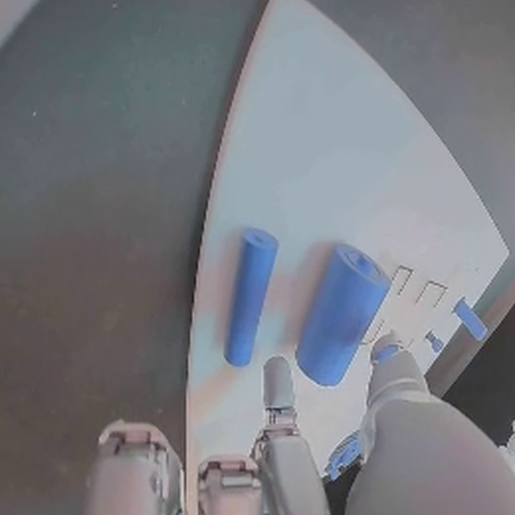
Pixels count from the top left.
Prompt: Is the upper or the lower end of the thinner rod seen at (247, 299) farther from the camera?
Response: lower

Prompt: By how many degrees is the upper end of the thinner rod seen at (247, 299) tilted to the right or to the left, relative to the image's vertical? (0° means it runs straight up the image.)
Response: right by 12°

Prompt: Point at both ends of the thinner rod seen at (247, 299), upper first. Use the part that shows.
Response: (263, 231) and (235, 366)

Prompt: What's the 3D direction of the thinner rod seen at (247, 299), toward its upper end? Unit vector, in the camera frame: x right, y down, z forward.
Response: x=0.25, y=-0.87, z=-0.41

